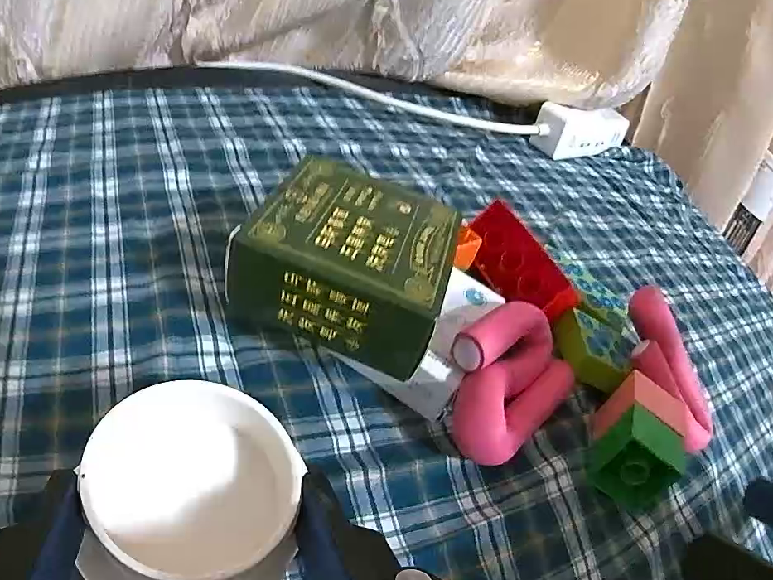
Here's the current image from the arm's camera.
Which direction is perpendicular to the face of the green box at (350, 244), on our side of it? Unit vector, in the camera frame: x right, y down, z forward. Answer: (0.27, -0.72, -0.64)
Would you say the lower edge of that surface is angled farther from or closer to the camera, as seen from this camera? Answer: closer
